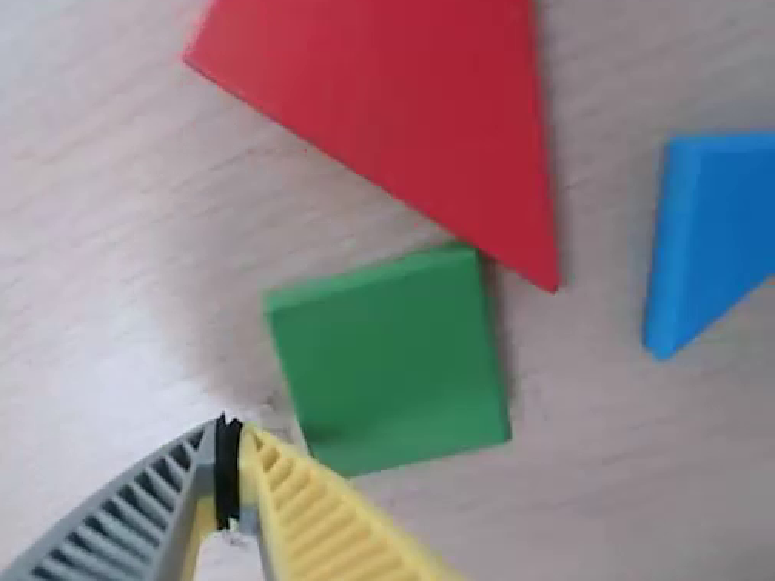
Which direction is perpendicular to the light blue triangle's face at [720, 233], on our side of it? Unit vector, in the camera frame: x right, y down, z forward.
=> x=0.17, y=0.24, z=-0.95
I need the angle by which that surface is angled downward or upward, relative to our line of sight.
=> 13° down
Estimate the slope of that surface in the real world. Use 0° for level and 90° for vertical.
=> 5°
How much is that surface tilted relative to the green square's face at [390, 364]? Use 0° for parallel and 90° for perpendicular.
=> 7°
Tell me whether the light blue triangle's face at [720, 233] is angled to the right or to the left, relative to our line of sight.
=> right
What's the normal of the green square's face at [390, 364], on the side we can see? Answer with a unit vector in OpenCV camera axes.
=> x=0.11, y=0.35, z=-0.93
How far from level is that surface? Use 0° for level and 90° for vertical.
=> 2°
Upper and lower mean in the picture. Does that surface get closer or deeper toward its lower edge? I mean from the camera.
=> deeper
